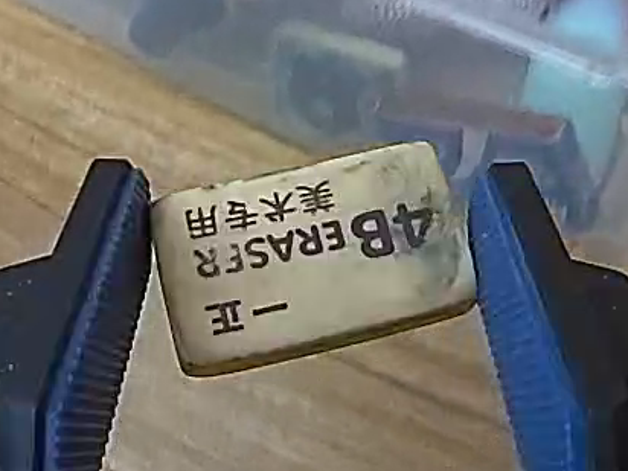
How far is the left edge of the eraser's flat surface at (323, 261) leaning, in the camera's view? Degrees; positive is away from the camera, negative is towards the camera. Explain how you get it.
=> Normal (right, down, forward): [0.04, -0.25, -0.97]
Result: -3
